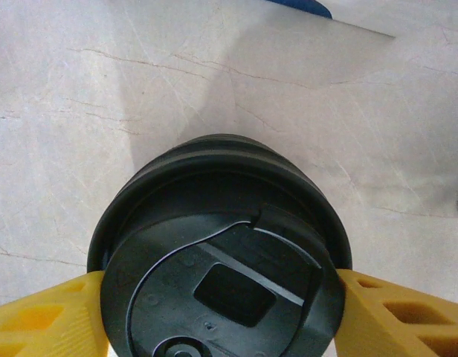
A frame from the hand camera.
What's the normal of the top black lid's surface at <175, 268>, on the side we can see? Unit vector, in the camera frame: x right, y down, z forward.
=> [0.02, 0.27, -0.96]
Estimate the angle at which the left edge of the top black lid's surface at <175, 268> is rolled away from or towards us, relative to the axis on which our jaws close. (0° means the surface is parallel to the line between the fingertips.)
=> 1 degree away from us.
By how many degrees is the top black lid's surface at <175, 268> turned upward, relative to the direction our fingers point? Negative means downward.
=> 10
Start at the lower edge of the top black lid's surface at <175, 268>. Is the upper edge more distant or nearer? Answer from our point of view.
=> Nearer.
